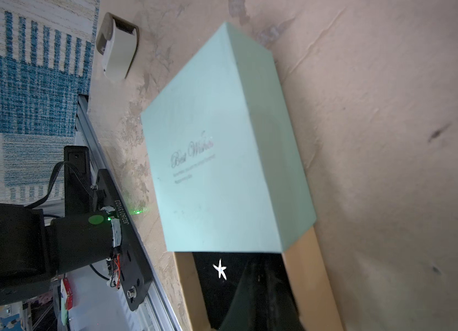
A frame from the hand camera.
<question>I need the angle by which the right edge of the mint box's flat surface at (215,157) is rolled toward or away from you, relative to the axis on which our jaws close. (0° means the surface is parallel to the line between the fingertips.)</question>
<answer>34 deg toward me</answer>
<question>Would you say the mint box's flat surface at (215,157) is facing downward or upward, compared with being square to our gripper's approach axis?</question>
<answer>upward</answer>
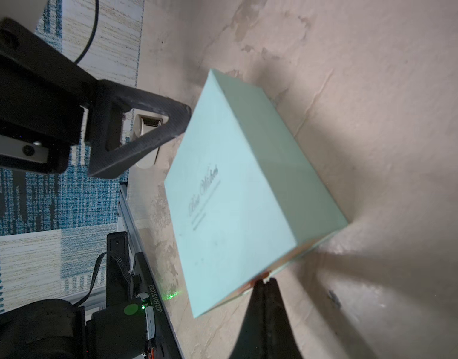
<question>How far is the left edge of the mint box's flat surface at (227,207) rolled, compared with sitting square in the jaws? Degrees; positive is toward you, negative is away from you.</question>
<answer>-46</answer>
